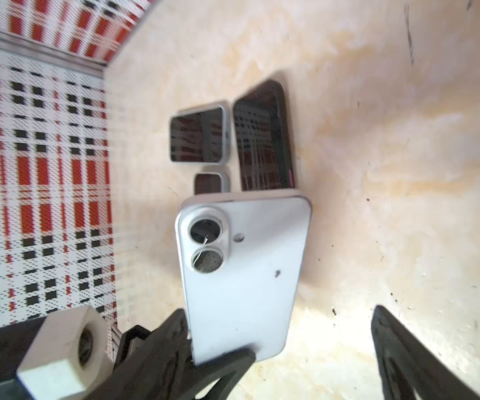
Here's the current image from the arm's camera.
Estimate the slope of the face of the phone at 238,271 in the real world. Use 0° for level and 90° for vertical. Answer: 60°
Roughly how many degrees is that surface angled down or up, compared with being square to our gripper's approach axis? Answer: 4° down
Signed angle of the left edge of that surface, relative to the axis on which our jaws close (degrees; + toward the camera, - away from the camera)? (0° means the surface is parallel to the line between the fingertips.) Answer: 14
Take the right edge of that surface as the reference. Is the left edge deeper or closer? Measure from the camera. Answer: closer
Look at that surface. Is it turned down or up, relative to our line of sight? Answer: down
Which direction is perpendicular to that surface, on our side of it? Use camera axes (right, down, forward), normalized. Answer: x=0.11, y=0.52, z=-0.85
